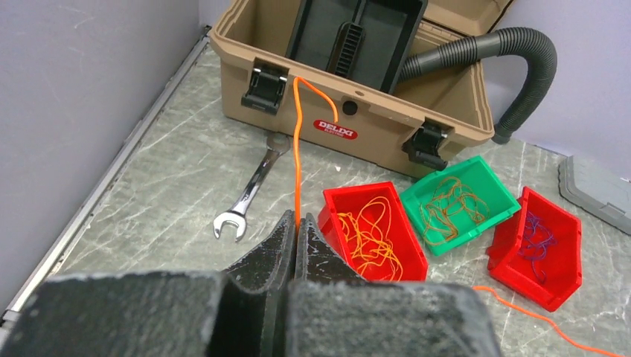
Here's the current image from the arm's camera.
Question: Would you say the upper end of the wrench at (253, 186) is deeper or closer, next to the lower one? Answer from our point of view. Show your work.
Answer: Ends: upper (284, 134); lower (221, 240)
Axis, lower to upper (right, down, forward): [0.34, -0.74, 0.58]
Result: deeper

